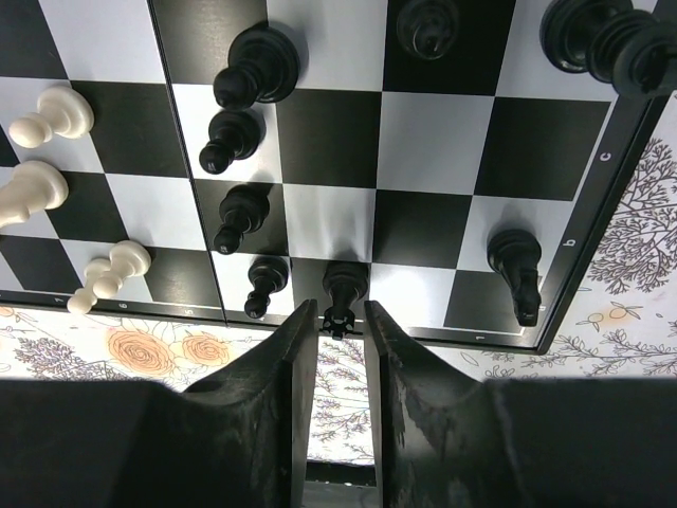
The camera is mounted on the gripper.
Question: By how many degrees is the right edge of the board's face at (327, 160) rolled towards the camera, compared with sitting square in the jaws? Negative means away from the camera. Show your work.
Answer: Normal (right, down, forward): (-0.12, 0.61, -0.78)
Line between the fingertips: (1.00, -0.01, -0.01)
Result: 7

